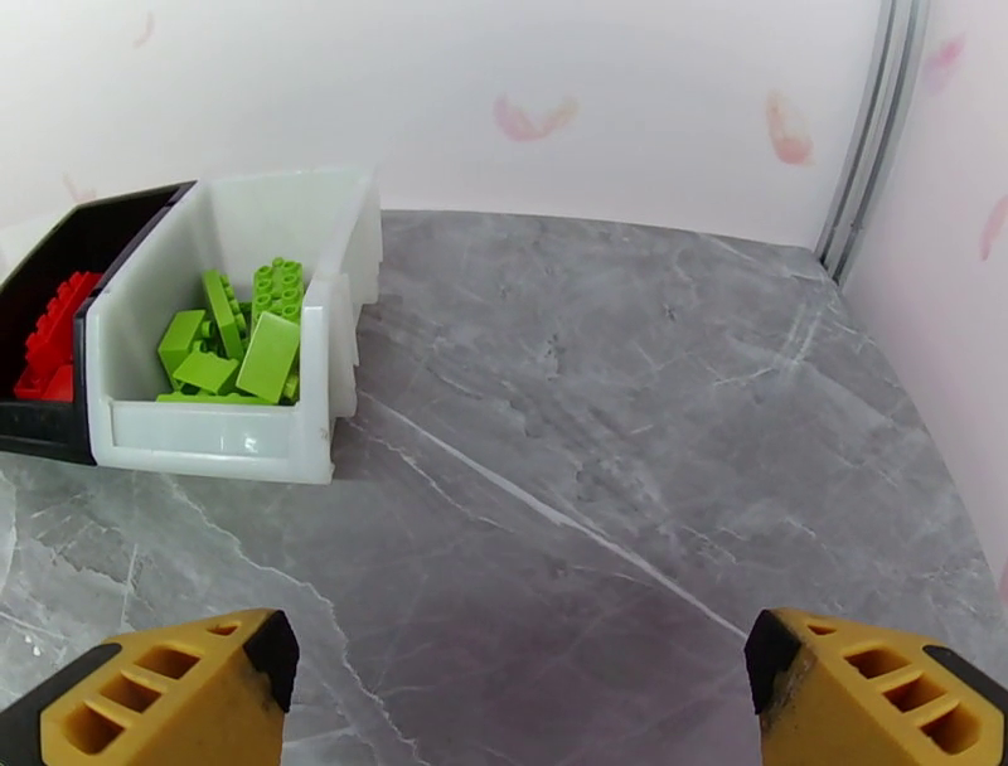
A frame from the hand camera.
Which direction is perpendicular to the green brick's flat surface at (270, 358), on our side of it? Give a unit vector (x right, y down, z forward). x=0.27, y=0.06, z=-0.96
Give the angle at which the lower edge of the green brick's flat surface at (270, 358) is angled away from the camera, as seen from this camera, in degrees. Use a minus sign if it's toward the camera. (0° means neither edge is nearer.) 1
